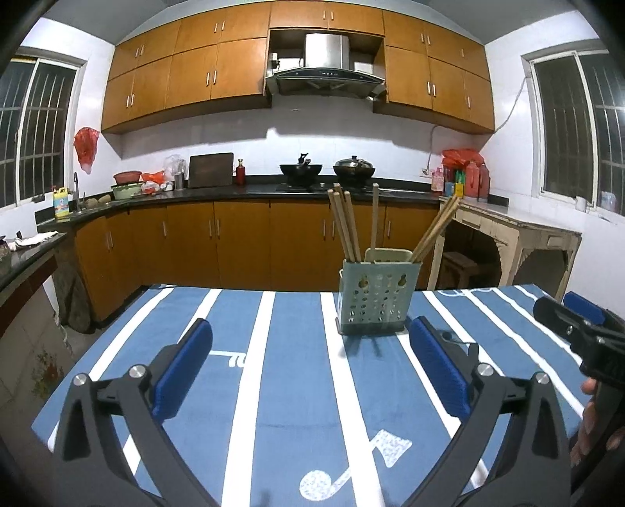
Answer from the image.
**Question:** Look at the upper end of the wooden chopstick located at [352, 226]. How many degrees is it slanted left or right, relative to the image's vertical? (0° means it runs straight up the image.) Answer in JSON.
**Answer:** {"direction": "left", "degrees": 10}

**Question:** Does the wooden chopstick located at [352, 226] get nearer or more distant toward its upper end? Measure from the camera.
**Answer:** nearer

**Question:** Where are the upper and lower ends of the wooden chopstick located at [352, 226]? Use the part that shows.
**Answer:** [346, 191] and [358, 262]

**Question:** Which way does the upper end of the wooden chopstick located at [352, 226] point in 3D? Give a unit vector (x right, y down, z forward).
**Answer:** (-0.24, -0.74, -0.63)

